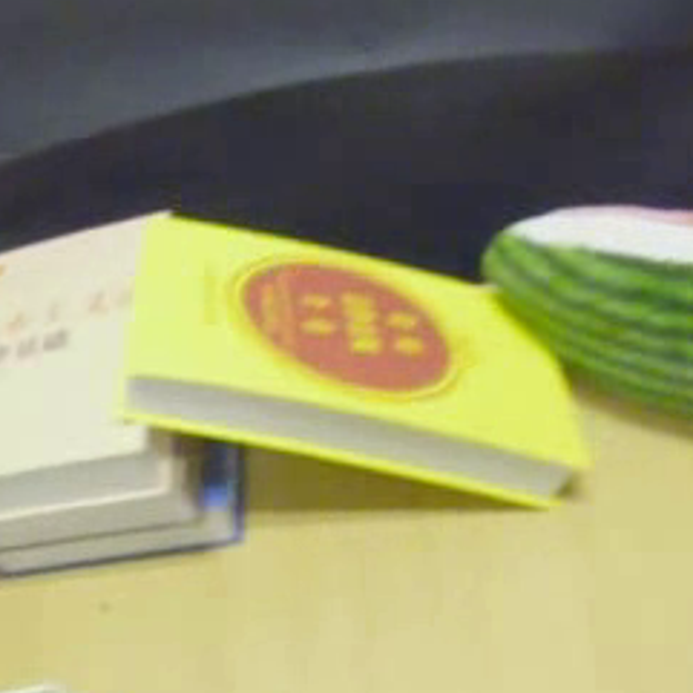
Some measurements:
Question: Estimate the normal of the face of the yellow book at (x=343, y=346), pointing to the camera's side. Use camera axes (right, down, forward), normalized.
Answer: [0.33, -0.74, -0.59]

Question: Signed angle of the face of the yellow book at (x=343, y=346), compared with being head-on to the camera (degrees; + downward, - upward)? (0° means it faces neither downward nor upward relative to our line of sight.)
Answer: -52

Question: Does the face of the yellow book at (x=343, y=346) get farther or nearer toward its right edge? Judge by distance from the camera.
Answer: farther

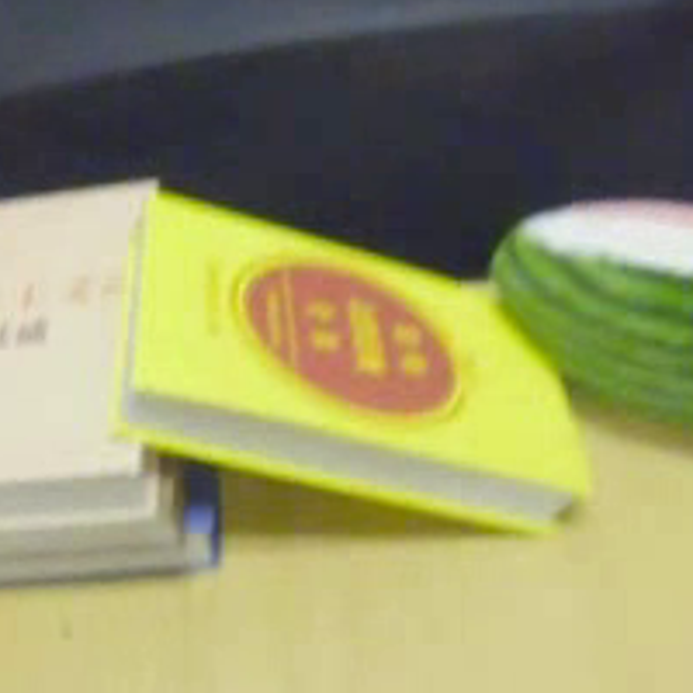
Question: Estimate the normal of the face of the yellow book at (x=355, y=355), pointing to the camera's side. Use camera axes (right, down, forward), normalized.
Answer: [0.43, -0.69, -0.59]

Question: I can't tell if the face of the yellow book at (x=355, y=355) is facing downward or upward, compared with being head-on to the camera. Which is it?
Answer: up

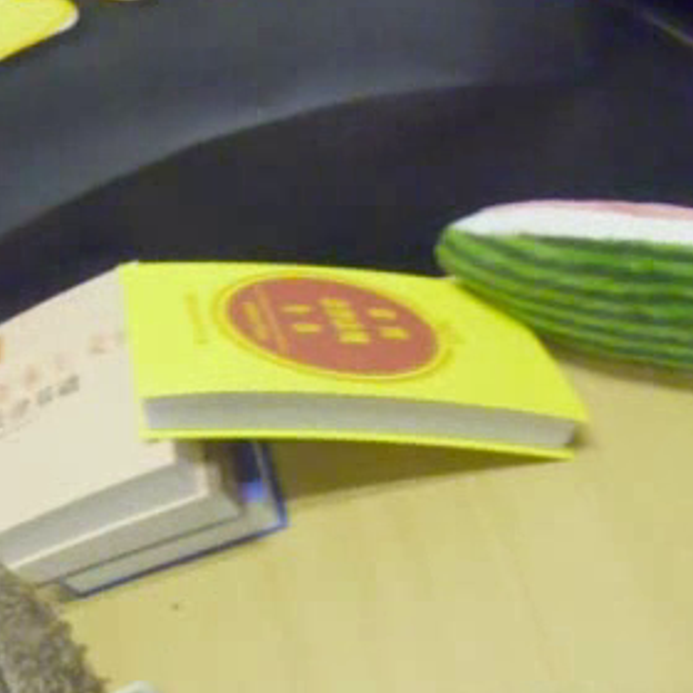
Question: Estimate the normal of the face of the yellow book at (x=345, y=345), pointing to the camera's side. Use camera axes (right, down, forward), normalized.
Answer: [0.18, -0.80, -0.57]

